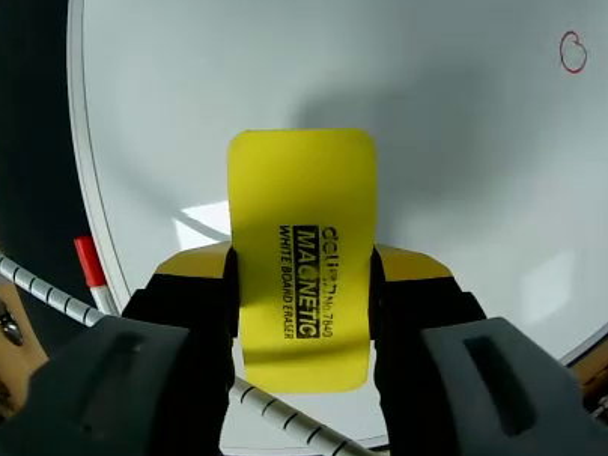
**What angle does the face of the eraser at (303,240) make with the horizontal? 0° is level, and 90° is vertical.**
5 degrees

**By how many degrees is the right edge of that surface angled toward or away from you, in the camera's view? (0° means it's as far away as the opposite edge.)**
Away from me by 1 degree

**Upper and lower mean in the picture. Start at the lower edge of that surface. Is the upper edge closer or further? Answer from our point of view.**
Closer

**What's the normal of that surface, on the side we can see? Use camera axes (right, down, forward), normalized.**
x=0.01, y=0.22, z=-0.98

